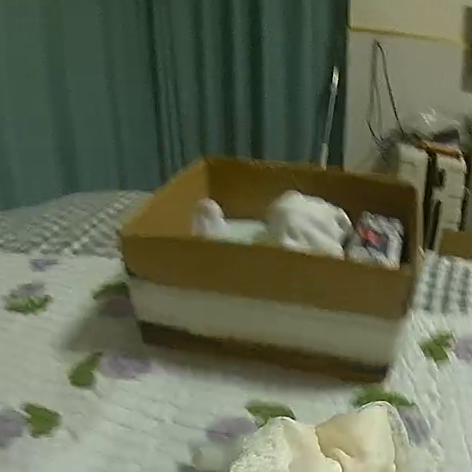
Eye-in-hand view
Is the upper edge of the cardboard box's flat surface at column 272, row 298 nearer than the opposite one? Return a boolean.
True
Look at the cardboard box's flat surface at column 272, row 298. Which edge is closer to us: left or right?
Right
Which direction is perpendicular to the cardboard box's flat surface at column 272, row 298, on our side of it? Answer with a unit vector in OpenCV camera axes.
x=-0.27, y=0.43, z=-0.86
